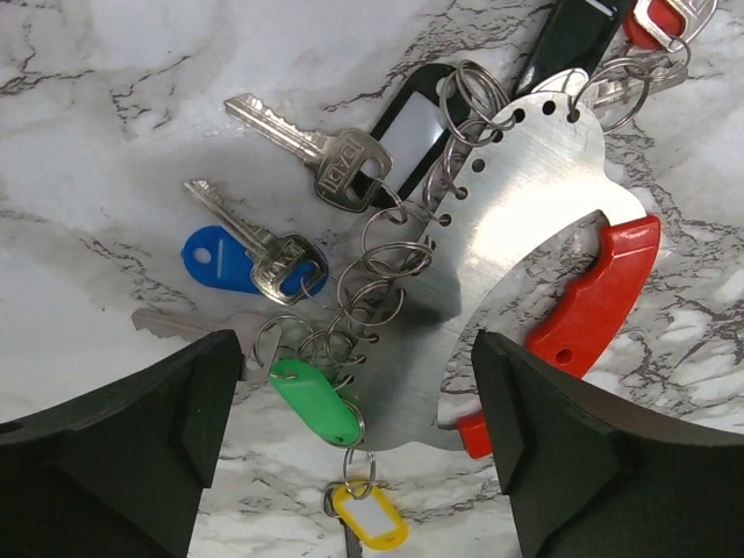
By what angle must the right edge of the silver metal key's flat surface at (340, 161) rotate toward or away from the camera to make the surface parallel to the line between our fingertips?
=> Turn it 2 degrees toward the camera.
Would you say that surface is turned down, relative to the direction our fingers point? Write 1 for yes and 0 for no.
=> 0
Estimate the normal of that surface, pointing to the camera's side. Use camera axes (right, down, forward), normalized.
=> [0.04, 0.35, -0.94]
